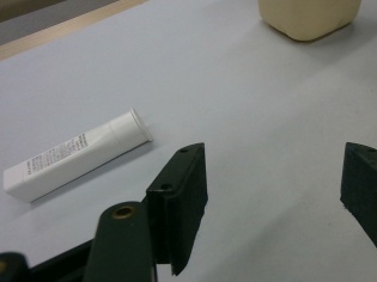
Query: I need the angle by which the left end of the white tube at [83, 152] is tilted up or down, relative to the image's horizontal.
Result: 27° down
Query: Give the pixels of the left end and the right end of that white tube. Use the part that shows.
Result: [6, 191] and [142, 122]
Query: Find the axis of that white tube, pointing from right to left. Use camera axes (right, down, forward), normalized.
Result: x=-0.87, y=0.49, z=0.00
